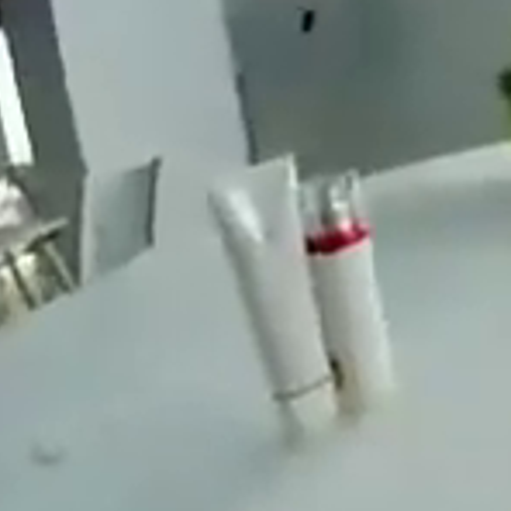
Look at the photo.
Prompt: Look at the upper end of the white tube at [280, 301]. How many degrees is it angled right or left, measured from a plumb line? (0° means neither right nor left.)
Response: left by 1°

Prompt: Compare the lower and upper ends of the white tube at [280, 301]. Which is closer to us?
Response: upper

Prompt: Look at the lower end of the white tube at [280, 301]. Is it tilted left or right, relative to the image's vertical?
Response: right

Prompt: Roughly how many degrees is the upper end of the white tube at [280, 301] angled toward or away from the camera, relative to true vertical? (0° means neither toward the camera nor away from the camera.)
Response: away by 2°

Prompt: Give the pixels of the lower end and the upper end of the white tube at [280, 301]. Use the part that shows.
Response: [314, 435] and [249, 167]

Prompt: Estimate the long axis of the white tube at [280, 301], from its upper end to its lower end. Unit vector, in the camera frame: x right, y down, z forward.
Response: (0.25, 0.95, 0.19)

